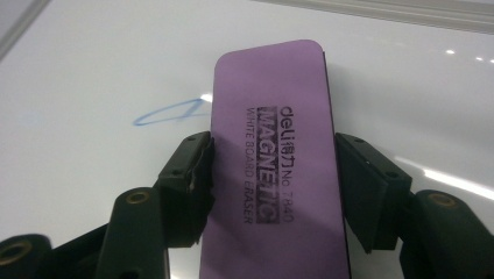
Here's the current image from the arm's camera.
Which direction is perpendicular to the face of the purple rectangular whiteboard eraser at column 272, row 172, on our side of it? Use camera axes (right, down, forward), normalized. x=-0.25, y=-0.31, z=-0.92
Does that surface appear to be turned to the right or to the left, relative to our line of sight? To the left
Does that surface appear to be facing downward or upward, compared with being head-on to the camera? Upward
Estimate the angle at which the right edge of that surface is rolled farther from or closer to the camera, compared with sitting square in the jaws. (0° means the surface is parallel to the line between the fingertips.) 15° closer to the camera
